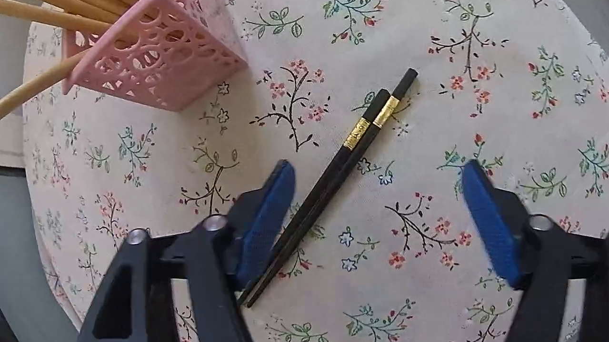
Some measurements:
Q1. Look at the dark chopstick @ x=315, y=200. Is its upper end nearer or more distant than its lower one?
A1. Nearer

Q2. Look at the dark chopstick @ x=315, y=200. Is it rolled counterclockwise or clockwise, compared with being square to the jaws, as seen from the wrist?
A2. CW

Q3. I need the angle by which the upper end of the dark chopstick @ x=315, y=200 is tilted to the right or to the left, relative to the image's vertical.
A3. 32 degrees right

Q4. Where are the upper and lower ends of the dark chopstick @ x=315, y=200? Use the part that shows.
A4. x=385, y=89 and x=246, y=309

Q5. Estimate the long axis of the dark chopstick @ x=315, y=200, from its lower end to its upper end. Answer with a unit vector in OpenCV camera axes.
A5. [0.52, -0.83, -0.20]

